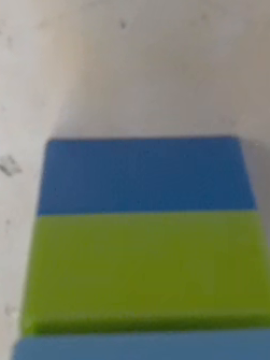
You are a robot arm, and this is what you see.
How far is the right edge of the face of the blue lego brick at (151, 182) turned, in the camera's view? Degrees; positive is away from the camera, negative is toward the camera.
0
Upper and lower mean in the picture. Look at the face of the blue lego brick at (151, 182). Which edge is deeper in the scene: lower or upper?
the upper edge
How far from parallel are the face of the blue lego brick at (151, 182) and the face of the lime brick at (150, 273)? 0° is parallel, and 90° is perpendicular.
8°
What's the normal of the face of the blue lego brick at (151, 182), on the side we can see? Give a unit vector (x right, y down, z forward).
(-0.01, -0.85, -0.52)
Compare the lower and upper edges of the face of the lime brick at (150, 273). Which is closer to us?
the lower edge
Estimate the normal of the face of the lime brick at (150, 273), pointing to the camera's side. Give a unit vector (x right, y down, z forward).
(-0.01, -0.78, -0.63)
